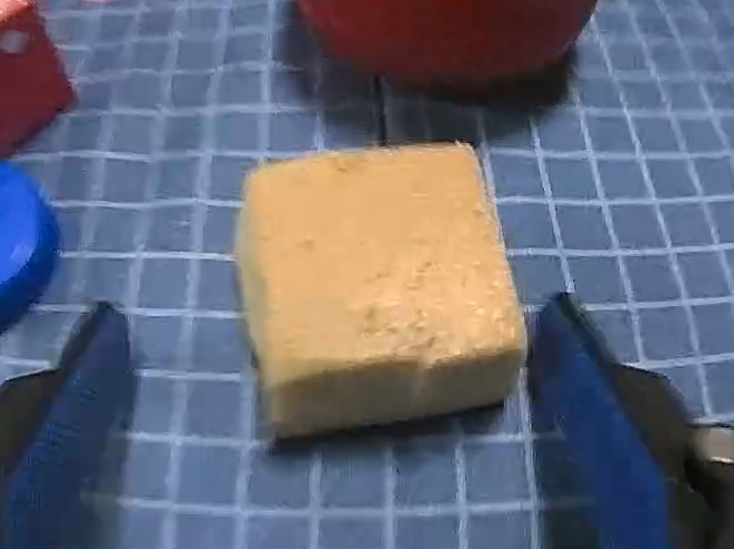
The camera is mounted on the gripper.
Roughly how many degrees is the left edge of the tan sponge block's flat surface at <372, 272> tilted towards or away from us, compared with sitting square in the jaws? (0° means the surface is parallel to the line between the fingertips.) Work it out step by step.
Normal (right, down, forward): [0.04, -0.45, -0.89]
Line between the fingertips: [1.00, 0.00, 0.05]
Result: 0°

